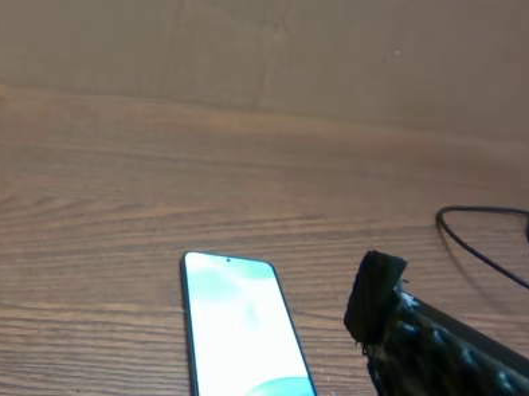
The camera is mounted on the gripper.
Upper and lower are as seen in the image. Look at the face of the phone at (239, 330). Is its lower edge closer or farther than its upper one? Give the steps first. Normal (right, down, forward): [0.29, -0.80, -0.53]
Result: closer
